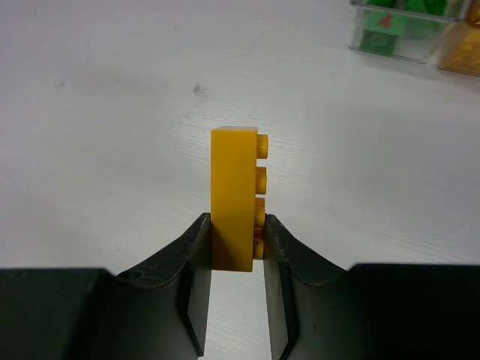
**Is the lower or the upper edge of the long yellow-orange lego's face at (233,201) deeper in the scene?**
the lower edge

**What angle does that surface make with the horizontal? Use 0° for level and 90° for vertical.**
23°

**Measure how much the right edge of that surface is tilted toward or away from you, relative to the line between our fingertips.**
4° toward me

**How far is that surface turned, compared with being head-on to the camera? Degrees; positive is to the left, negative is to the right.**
6

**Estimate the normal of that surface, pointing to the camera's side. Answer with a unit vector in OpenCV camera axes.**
[-0.09, 0.20, -0.98]

